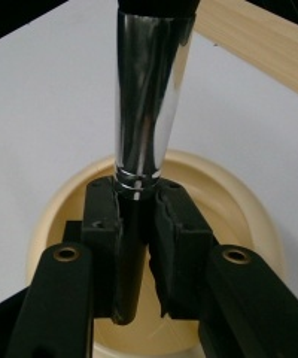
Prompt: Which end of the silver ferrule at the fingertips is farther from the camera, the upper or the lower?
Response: Lower.

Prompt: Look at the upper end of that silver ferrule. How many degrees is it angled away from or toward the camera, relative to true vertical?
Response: Away by 16 deg.

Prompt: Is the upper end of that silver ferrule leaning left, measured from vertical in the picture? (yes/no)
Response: No.

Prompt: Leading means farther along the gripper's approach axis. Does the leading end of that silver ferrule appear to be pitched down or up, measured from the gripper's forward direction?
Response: Down.

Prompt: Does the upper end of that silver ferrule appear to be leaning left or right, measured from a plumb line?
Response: Right.

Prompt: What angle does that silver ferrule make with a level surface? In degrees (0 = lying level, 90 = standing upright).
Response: 69 deg.

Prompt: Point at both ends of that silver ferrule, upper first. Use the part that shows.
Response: x=159, y=13 and x=132, y=198

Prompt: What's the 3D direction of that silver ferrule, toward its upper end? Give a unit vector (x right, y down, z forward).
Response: (0.14, -0.74, -0.66)

